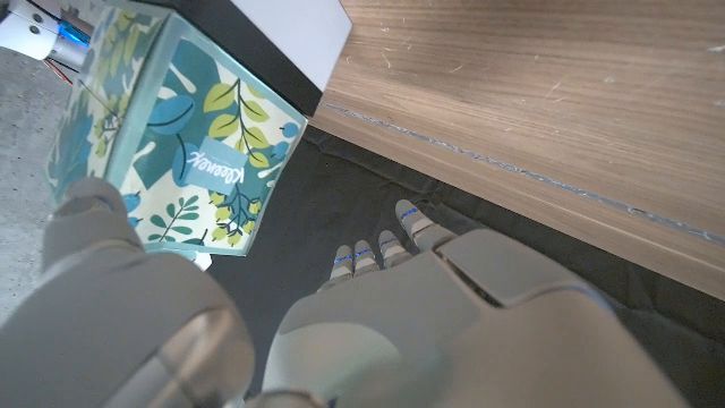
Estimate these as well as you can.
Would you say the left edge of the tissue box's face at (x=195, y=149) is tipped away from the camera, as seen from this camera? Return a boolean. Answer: False
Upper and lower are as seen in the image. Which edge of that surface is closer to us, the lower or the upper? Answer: Upper
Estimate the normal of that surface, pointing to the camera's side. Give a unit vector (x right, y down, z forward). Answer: [0.79, 0.42, -0.45]
